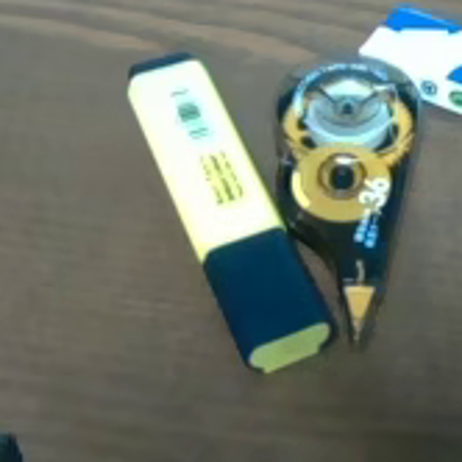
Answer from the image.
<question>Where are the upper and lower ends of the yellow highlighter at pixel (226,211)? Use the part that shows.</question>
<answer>(159,56) and (292,364)</answer>
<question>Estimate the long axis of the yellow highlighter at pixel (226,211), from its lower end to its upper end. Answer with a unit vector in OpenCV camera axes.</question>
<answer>(-0.32, -0.75, 0.58)</answer>
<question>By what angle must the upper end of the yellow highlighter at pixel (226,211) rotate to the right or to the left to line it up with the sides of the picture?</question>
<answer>Turn it to the right by 23°</answer>
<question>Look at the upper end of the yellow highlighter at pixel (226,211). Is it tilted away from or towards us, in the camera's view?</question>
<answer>Away from us</answer>
